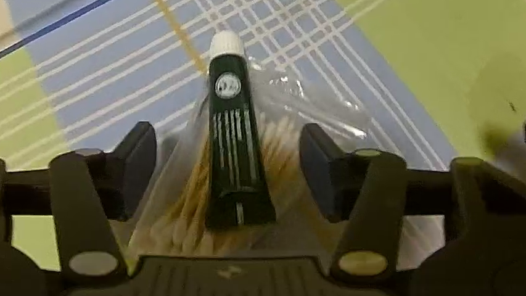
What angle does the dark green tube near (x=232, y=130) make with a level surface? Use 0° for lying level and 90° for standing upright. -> 15 deg
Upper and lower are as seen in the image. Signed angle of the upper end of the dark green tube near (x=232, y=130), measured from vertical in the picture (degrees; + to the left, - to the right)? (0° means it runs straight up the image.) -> 4
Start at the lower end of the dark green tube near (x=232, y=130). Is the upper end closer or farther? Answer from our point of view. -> farther
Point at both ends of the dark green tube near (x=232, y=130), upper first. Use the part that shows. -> (x=226, y=30) and (x=239, y=229)
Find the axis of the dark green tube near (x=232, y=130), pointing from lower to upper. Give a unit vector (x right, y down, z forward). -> (-0.09, -0.90, 0.43)
